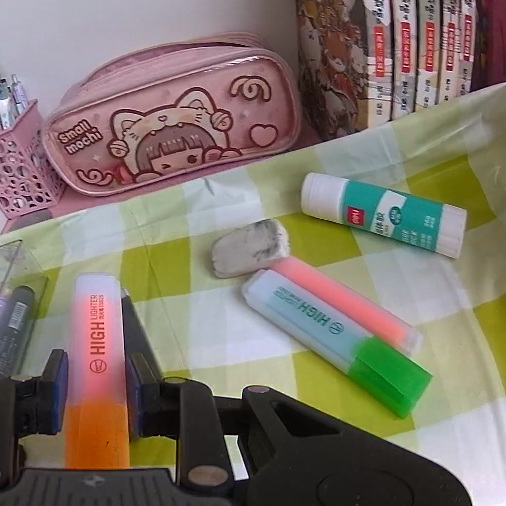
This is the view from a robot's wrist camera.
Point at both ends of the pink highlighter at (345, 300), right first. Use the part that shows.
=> (414, 346) and (274, 257)
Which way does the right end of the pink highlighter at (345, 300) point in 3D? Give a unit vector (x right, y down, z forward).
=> (0.71, 0.40, -0.58)
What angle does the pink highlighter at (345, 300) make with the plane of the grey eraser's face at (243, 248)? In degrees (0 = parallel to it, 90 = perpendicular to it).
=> 2°
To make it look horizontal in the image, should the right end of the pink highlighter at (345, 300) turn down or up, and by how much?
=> turn it up by 32°
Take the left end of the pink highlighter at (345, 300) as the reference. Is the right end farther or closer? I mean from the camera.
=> closer
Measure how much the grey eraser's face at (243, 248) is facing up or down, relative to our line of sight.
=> up by 14°
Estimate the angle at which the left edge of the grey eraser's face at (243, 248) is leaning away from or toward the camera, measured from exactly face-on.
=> away by 38°
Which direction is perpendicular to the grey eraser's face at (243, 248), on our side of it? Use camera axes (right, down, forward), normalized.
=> (-0.59, -0.19, -0.79)
